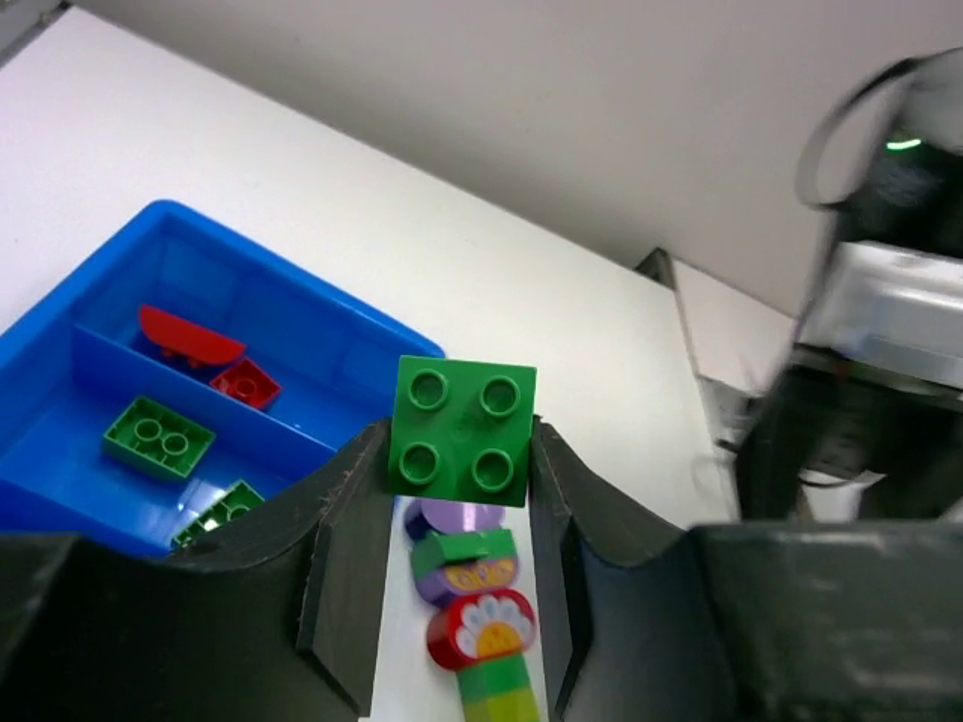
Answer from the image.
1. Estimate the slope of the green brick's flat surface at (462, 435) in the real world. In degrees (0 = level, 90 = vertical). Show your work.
Normal (right, down, forward): x=-0.07, y=-0.12, z=-0.99
Up: x=0.48, y=-0.55, z=-0.69
Result: 45 deg
